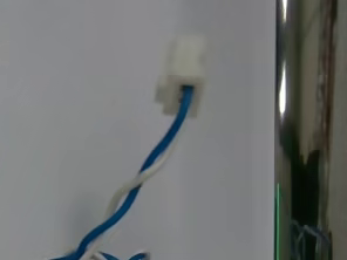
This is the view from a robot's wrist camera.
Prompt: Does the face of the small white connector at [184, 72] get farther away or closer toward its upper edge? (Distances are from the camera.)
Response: farther away

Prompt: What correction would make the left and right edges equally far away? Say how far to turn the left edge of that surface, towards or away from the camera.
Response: turn it away from the camera by 19°

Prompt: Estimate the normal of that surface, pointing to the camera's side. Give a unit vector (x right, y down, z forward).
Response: x=0.30, y=-0.19, z=-0.94

